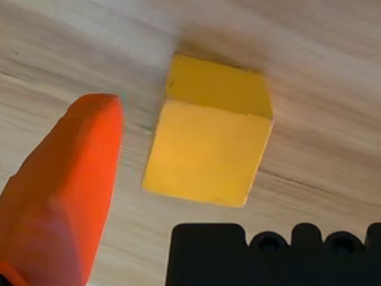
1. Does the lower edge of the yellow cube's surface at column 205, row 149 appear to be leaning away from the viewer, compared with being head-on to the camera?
yes
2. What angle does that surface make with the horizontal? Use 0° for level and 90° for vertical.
1 deg
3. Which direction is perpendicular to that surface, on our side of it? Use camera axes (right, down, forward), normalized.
x=-0.02, y=0.53, z=-0.85
